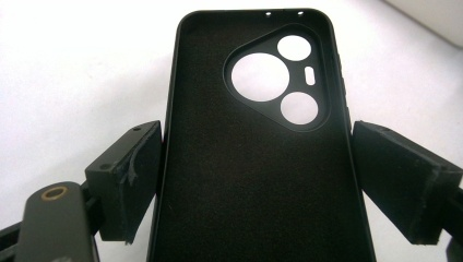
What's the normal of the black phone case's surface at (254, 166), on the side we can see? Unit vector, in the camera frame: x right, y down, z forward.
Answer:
x=-0.02, y=-0.36, z=-0.93
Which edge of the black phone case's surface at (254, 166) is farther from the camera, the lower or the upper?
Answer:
Upper
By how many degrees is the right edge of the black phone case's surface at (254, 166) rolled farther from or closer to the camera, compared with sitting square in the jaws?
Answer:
Closer by 1°
